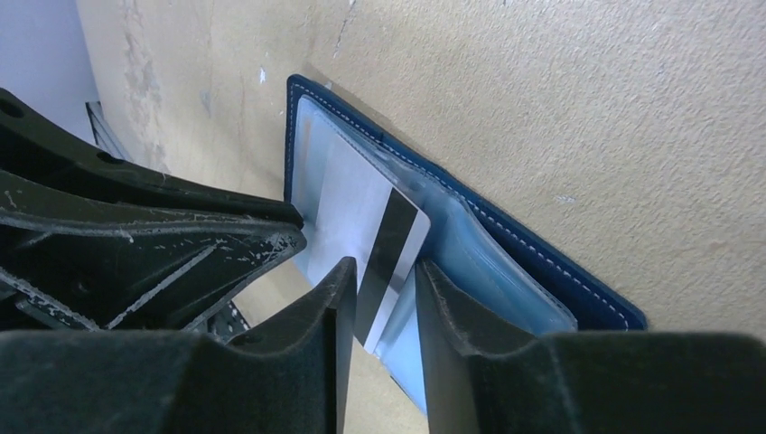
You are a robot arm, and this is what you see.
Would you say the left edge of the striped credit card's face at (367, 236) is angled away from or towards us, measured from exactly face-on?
away
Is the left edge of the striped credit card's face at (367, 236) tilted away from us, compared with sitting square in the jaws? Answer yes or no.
yes
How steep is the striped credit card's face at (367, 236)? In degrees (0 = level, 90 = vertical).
1°
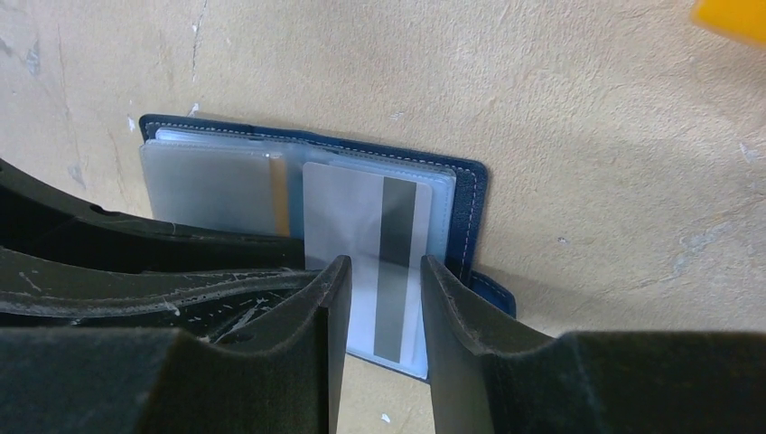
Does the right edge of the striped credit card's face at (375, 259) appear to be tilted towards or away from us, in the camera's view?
towards
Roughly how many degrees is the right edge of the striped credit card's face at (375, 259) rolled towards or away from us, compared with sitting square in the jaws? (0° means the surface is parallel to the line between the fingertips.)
20° towards
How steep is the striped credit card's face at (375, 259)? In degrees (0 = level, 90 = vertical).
6°
